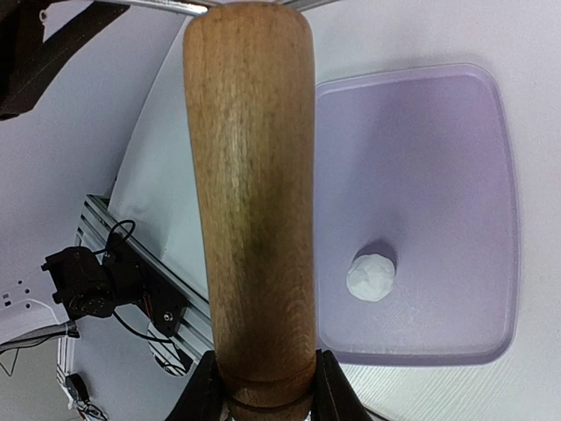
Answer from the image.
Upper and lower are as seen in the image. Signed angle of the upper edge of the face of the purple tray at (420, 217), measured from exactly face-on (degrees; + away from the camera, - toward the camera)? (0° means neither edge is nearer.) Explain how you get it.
Normal (right, down, forward): x=-0.43, y=-0.05, z=-0.90
Result: 1

